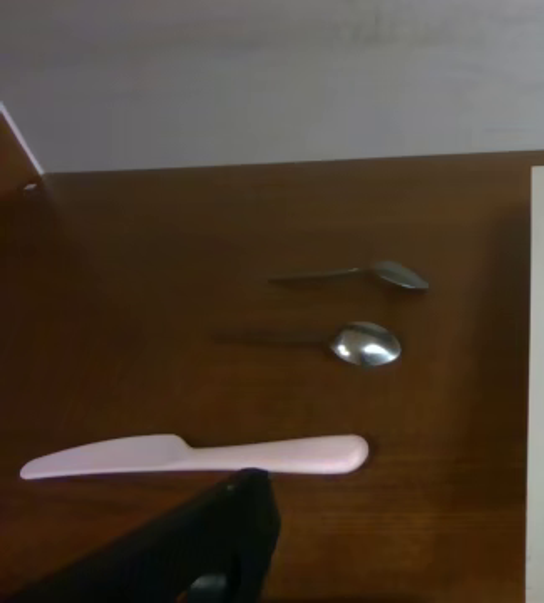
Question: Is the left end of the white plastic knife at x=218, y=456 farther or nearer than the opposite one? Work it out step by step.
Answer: Ends: left x=25, y=457; right x=367, y=457
Axis, right to left (right, down, forward): [-0.87, 0.02, 0.50]
Result: farther

